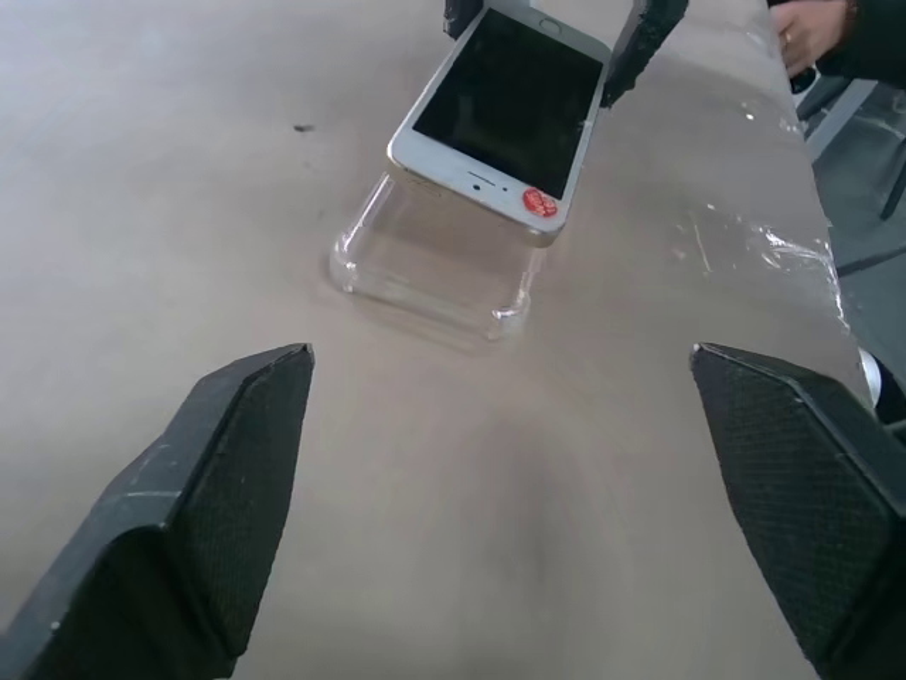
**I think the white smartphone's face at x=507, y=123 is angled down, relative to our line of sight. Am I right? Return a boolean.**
false

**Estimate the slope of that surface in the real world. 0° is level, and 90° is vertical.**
8°

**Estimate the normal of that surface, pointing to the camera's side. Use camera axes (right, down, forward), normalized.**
x=0.24, y=-0.51, z=-0.83

